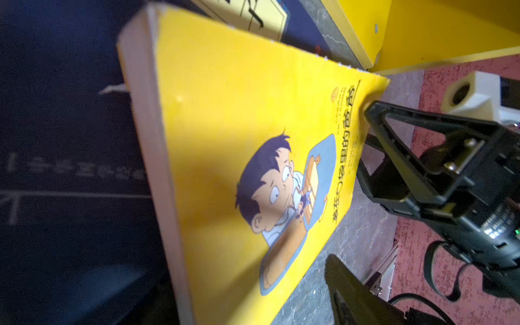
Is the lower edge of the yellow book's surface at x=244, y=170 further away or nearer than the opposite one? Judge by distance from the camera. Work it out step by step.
Normal (right, down, forward): [0.73, 0.24, -0.64]
Result: further away
